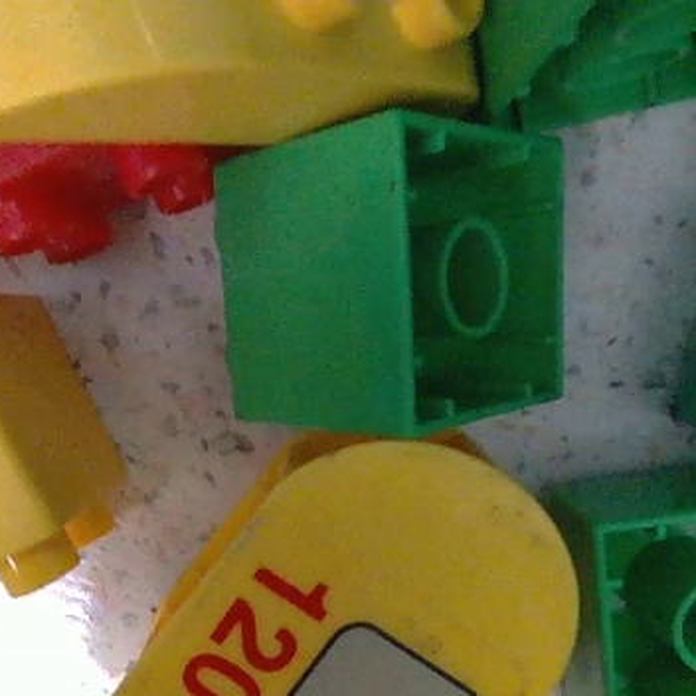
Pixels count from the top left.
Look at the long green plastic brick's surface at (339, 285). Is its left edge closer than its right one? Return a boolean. False
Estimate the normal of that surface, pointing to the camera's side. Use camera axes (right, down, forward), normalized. x=-0.68, y=0.11, z=-0.73
